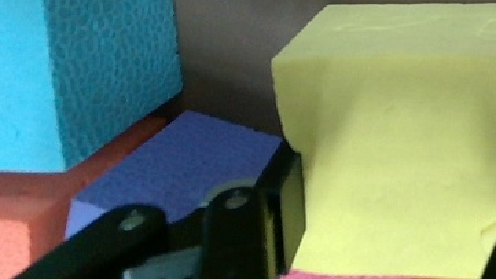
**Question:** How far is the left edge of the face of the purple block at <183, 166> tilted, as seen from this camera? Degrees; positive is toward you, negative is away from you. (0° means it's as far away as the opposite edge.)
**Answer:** 6

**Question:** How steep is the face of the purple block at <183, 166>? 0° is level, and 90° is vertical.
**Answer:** 89°.

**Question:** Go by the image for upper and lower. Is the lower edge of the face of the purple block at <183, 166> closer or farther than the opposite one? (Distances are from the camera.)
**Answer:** Closer.

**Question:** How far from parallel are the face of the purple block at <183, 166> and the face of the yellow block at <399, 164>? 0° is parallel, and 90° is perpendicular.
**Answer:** 89°.

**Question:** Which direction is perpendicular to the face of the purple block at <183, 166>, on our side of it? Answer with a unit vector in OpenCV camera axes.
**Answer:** [0.09, -0.87, -0.49]

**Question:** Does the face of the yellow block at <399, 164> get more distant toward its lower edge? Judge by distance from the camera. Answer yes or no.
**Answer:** Yes.

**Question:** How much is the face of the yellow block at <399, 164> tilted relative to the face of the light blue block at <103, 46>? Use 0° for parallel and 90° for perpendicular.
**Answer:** 88°.

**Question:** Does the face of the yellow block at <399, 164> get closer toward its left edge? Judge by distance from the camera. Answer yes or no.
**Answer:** No.

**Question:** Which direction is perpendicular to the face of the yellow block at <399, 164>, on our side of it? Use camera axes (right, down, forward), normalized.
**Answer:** [-0.37, 0.44, -0.82]

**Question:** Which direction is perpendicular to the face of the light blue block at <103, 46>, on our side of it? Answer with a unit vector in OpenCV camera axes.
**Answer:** [0.91, 0.05, -0.42]

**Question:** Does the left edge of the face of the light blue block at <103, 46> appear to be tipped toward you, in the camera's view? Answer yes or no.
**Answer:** Yes.

